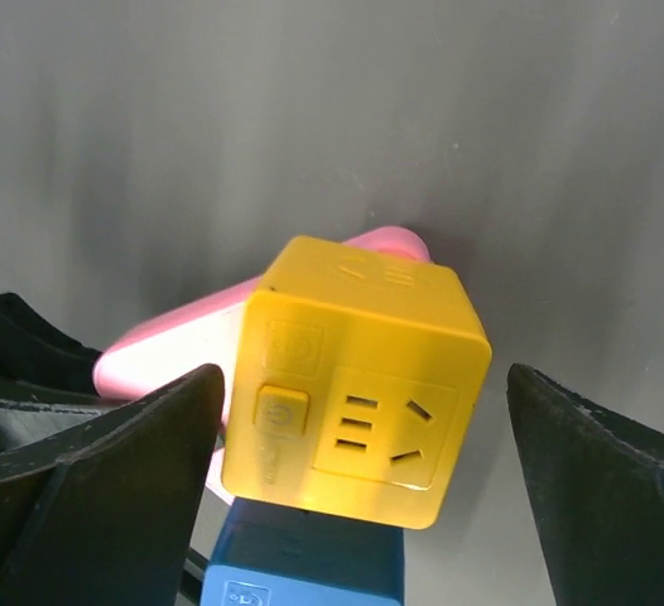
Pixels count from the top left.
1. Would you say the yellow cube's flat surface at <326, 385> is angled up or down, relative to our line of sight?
down
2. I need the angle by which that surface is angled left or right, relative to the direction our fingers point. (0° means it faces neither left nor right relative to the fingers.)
3° left
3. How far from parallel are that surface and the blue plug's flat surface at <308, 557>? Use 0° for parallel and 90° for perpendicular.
83°
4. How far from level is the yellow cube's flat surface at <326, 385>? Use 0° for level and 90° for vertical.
25°
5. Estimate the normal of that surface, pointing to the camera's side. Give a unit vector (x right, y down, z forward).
(-0.12, 0.33, -0.94)
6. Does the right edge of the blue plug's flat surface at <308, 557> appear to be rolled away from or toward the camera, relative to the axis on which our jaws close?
away
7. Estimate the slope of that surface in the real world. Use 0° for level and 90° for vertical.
83°
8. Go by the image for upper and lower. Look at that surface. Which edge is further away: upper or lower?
upper
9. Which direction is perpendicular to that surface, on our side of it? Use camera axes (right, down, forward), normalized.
(0.13, -0.88, -0.45)
